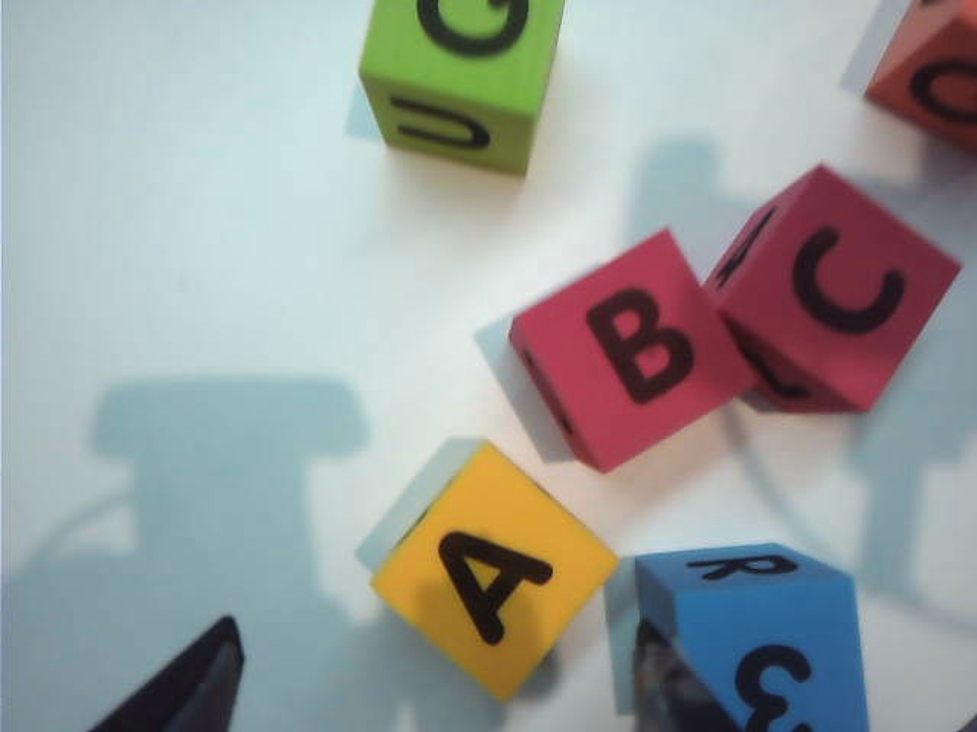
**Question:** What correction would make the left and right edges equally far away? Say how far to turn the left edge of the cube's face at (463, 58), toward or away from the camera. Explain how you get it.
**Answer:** Normal (right, down, forward): (0.01, -0.04, -1.00)
Result: Turn it toward the camera by 2 deg.

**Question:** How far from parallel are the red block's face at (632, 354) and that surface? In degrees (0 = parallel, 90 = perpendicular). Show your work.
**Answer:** Normal (right, down, forward): (0.01, -0.07, -1.00)
Other normal: (0.01, -0.04, -1.00)
Result: 2 deg.

